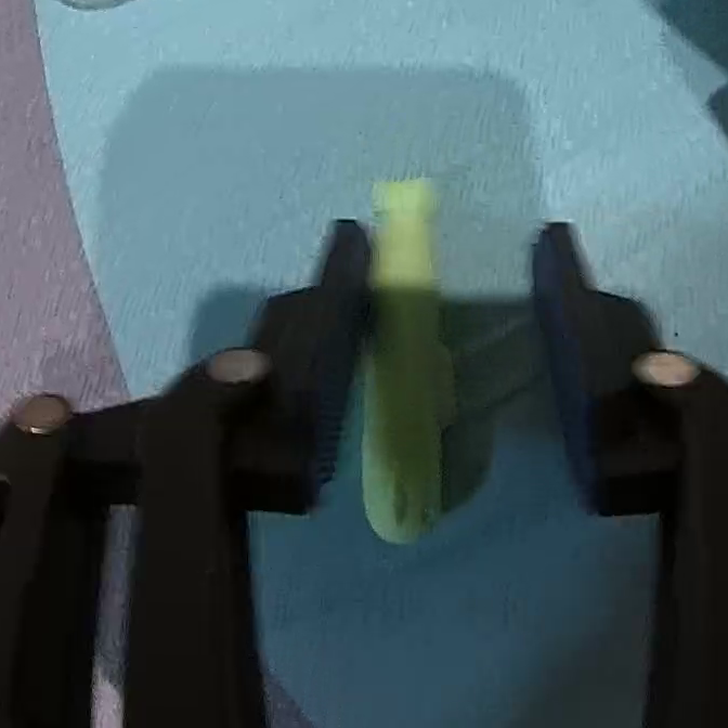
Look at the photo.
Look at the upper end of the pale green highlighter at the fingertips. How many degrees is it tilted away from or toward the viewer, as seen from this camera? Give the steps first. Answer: Ends: upper (408,177); lower (408,544)
Axis, lower to upper (right, down, forward): [0.03, -0.99, 0.11]
Result: 7 deg away
